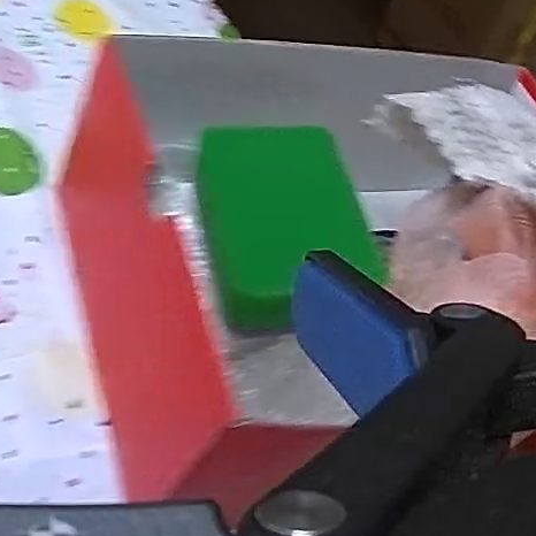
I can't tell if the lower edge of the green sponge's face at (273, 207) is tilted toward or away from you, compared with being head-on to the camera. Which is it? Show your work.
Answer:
Normal (right, down, forward): (0.19, -0.64, -0.75)
Result: Toward me.
